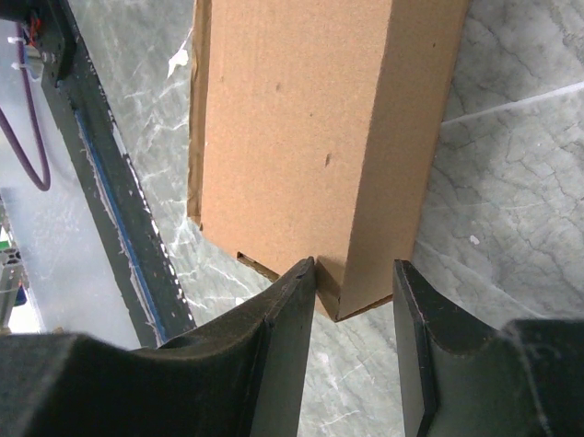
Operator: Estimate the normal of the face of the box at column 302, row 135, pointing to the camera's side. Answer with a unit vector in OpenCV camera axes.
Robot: (-0.74, 0.16, -0.65)
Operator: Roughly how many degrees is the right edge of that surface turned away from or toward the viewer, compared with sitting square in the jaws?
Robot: 36 deg toward.
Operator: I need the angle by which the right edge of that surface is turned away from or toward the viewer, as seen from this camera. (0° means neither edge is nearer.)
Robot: 46 deg toward.
